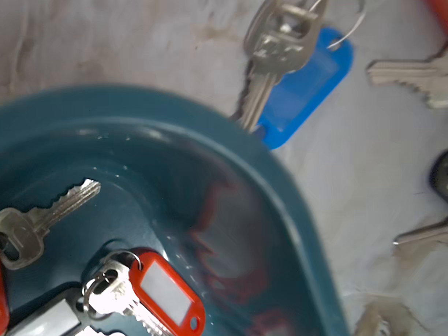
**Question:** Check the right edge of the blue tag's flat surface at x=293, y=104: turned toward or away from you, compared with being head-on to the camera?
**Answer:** Away from me

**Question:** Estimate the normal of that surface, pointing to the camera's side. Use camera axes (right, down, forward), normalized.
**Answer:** (0.42, 0.04, -0.91)

